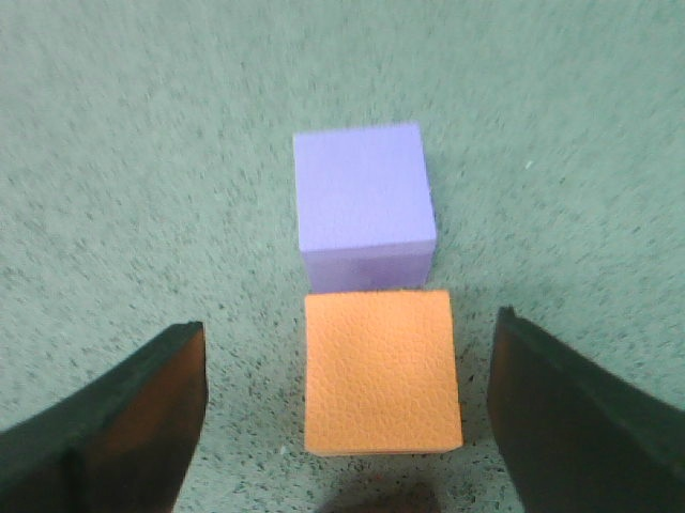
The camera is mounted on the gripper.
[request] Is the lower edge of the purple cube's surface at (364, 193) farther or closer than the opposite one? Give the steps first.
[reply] Normal (right, down, forward): [-0.06, -0.37, -0.93]
Result: closer
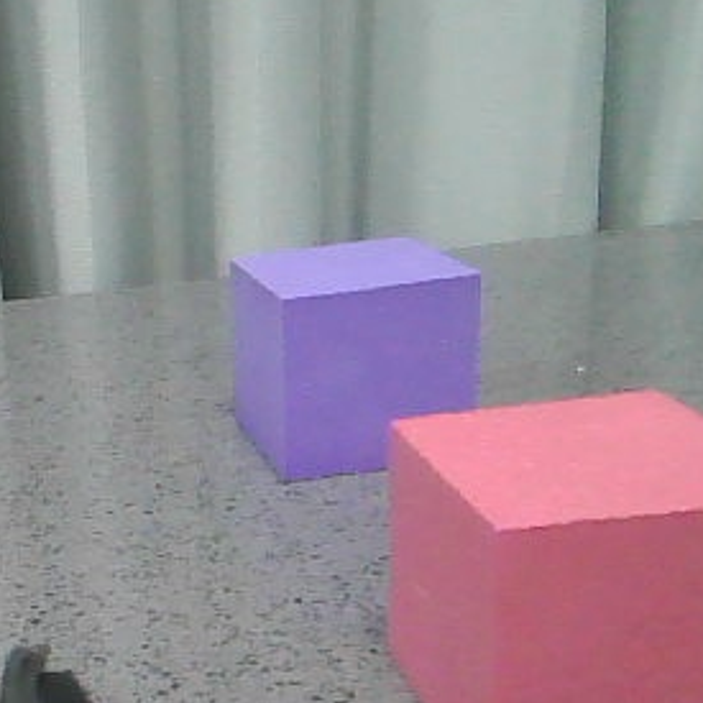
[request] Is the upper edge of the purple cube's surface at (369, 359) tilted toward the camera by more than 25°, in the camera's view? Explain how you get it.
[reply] Normal (right, down, forward): [0.33, 0.26, -0.90]
Result: no
